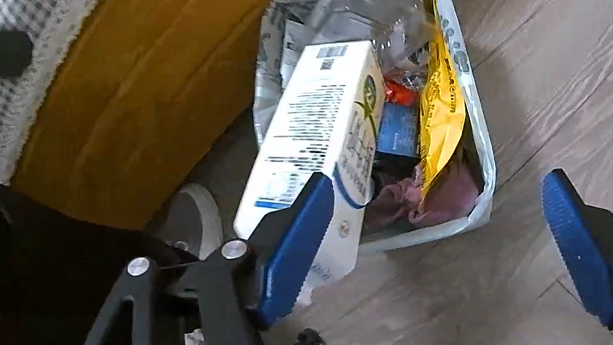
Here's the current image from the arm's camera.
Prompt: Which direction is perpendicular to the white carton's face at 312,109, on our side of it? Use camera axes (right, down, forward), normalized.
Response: x=-0.38, y=-0.51, z=-0.77

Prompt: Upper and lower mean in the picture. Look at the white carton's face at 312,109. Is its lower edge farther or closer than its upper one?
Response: closer

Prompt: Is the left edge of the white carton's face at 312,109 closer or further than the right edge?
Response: further

